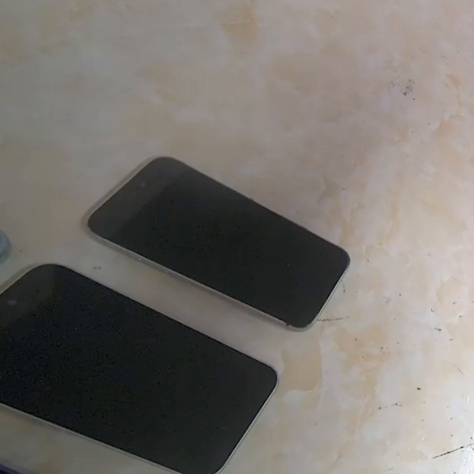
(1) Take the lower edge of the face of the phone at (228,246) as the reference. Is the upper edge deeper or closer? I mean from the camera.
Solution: Deeper.
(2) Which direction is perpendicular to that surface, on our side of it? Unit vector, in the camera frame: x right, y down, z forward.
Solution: [0.00, -0.45, -0.89]
